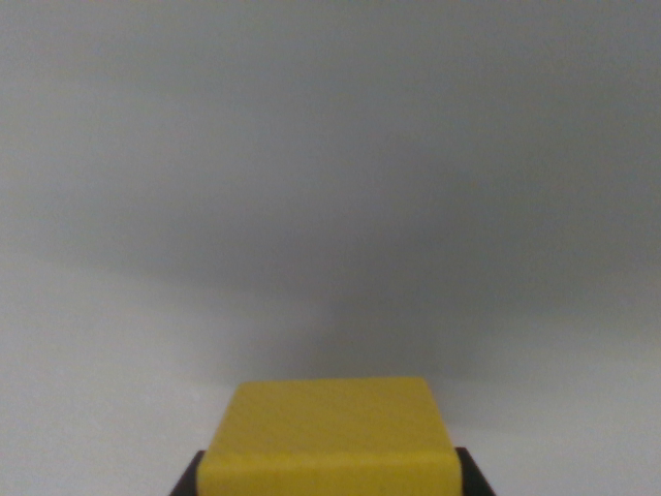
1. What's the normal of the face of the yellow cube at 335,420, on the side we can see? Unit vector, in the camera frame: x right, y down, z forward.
[-0.02, -0.98, -0.18]
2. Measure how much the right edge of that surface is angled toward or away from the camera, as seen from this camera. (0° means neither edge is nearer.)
3° toward
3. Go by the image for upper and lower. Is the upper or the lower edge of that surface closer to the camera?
lower
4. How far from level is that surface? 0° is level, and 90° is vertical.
85°
